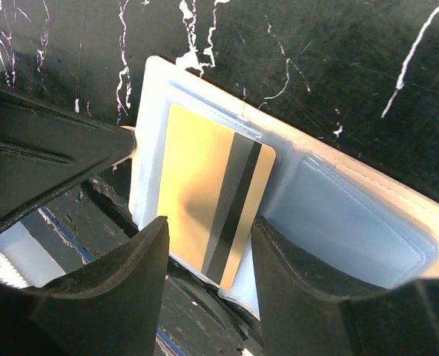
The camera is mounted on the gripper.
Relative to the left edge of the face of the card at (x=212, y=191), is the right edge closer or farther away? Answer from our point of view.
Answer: closer
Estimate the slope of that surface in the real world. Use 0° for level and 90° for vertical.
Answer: 6 degrees
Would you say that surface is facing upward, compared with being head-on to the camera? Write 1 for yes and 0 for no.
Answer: 0
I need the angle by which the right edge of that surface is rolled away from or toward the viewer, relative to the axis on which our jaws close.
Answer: toward by 32 degrees
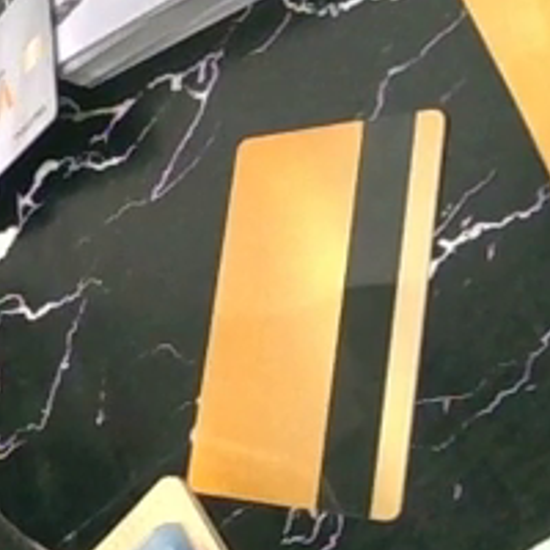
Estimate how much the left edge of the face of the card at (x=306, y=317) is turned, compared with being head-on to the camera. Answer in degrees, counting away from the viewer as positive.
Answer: 37
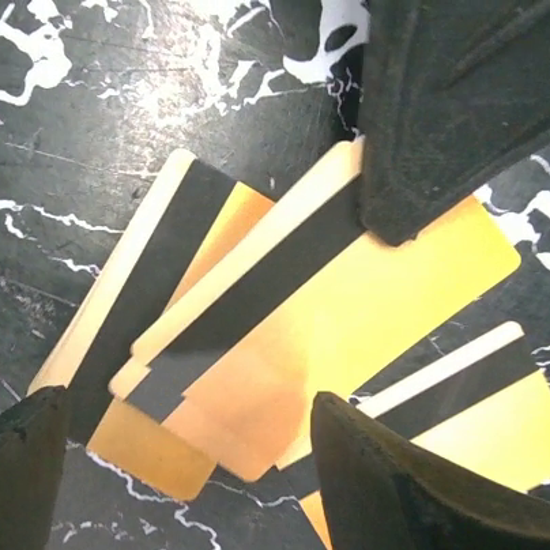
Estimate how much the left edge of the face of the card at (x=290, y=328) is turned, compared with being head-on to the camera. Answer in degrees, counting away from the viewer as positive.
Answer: -9
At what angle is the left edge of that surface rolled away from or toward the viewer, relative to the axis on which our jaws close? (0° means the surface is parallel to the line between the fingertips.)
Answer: 0 degrees
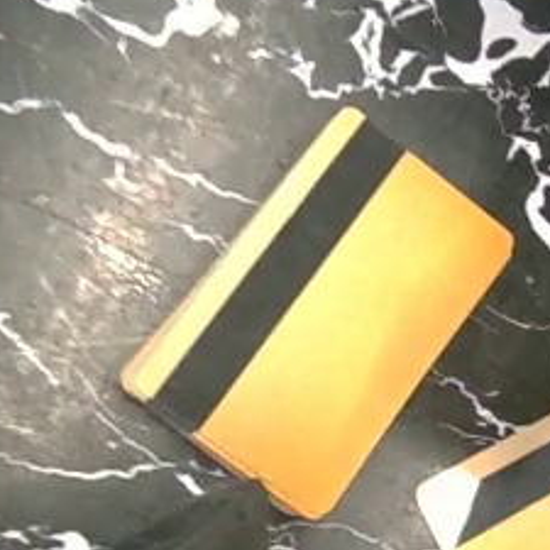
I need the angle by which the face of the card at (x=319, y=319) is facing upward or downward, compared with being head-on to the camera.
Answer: up by 8 degrees
